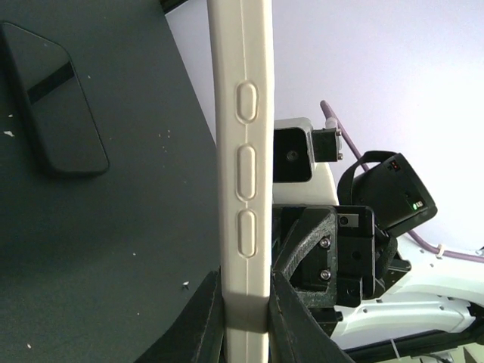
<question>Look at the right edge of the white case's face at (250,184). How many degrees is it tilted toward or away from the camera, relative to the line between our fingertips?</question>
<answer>1° toward the camera</answer>
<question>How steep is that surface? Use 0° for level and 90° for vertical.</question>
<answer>83°</answer>
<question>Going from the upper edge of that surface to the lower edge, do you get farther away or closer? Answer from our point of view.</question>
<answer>farther away</answer>
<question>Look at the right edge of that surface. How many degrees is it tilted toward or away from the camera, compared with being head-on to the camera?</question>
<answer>1° toward the camera</answer>
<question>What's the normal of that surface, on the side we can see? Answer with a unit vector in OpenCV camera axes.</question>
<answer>x=-0.04, y=0.26, z=-0.97</answer>
